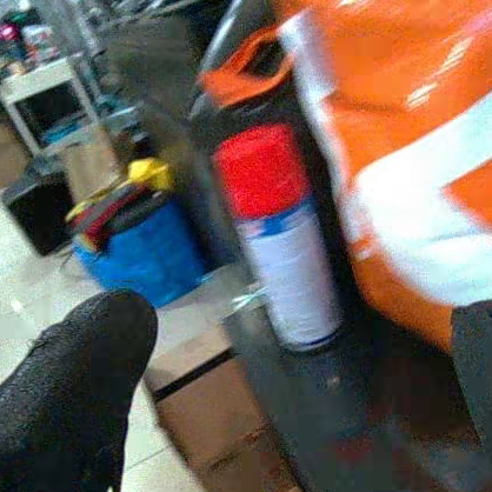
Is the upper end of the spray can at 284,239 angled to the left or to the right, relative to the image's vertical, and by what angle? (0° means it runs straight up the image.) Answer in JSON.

{"direction": "left", "degrees": 17}

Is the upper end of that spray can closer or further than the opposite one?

closer

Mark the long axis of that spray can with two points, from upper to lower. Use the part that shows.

249,129 and 317,347

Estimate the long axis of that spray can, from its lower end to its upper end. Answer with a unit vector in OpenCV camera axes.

x=-0.30, y=-0.84, z=-0.46

